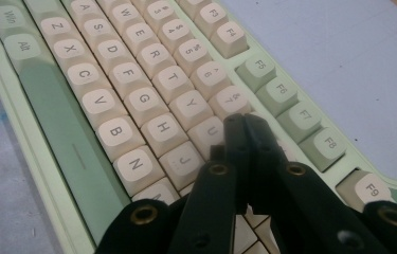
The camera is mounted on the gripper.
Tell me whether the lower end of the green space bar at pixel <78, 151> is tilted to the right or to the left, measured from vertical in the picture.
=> To the right.
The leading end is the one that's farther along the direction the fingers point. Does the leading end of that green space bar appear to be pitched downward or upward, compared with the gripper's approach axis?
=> Upward.
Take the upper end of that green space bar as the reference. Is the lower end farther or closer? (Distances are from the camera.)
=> Closer.
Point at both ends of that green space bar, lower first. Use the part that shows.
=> <118, 229> and <32, 63>
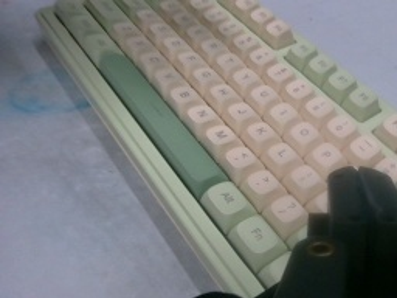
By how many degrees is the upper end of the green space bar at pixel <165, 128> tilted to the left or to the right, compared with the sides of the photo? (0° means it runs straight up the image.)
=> 38° to the left.
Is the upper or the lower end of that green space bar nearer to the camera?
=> The lower end.
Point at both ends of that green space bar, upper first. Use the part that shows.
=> <107, 55> and <214, 189>
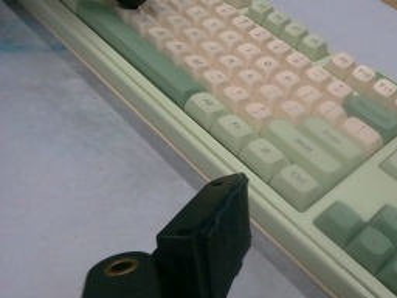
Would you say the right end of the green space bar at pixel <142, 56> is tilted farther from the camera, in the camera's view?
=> No.
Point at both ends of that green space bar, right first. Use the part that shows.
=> <194, 98> and <78, 3>
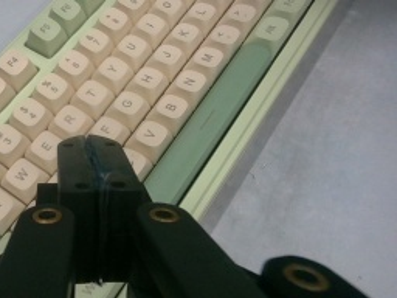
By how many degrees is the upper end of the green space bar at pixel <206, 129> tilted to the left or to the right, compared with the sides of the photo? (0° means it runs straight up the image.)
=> 35° to the right.
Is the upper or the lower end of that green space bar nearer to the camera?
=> The lower end.
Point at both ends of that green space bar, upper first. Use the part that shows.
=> <266, 44> and <155, 201>
